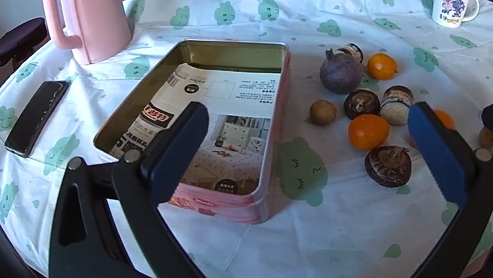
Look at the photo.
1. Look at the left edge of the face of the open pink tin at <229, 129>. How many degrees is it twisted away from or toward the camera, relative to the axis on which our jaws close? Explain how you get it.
Normal (right, down, forward): [-0.11, -0.64, -0.76]
Line between the fingertips: [0.97, 0.05, -0.23]
Result: 2° toward
